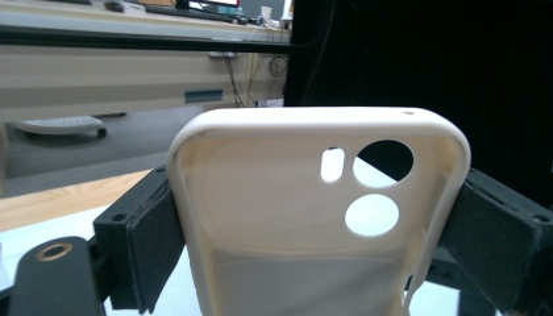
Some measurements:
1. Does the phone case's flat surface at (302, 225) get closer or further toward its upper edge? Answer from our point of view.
closer
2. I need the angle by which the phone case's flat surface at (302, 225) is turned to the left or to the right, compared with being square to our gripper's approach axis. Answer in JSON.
{"direction": "right", "degrees": 3}
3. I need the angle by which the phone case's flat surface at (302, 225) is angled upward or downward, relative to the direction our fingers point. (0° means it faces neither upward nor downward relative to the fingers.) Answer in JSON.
{"direction": "down", "degrees": 4}
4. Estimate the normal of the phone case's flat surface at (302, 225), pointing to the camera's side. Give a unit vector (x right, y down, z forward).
x=0.04, y=0.39, z=-0.92
